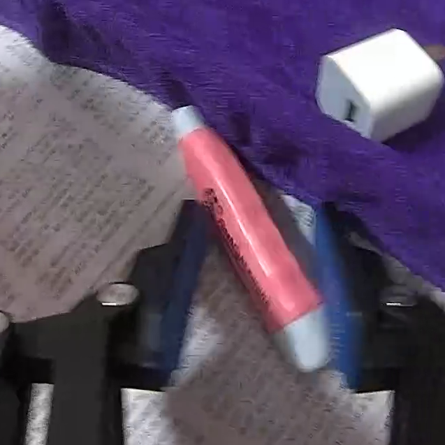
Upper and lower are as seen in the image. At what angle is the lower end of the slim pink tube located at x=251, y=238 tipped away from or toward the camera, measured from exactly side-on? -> 17° toward
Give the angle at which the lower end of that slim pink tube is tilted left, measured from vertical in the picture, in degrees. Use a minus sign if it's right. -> -29
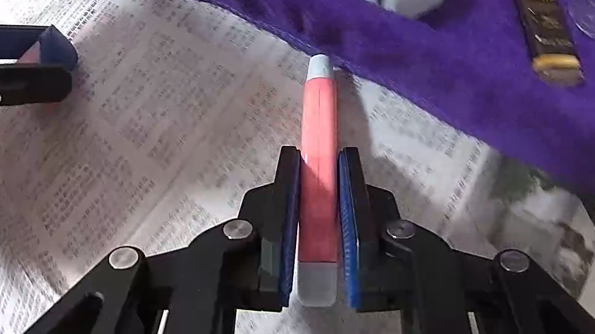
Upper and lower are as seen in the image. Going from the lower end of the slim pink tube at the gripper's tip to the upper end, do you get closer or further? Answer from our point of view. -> Further
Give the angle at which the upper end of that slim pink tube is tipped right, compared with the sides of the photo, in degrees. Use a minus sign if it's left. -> 0
